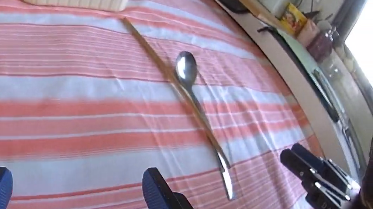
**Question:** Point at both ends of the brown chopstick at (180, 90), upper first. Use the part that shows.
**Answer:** (122, 18) and (229, 167)

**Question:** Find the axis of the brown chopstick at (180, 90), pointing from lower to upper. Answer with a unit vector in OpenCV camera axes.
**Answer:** x=-0.57, y=-0.79, z=0.24

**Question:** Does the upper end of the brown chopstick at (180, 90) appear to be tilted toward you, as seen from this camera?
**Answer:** Nope

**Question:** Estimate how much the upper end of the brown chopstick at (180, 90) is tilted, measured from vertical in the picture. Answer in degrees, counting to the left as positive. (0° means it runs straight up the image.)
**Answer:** 36

